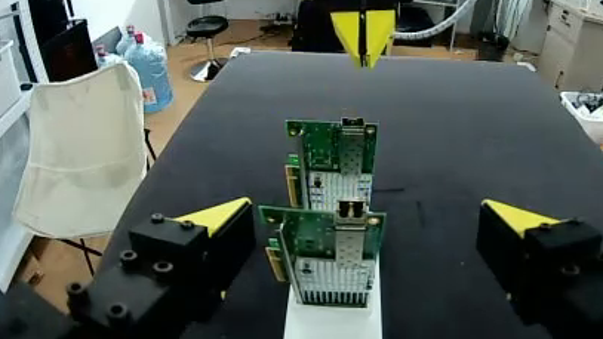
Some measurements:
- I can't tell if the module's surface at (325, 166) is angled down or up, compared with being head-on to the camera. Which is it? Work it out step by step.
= Normal (right, down, forward): [-0.21, 0.65, -0.73]
Result: Down.
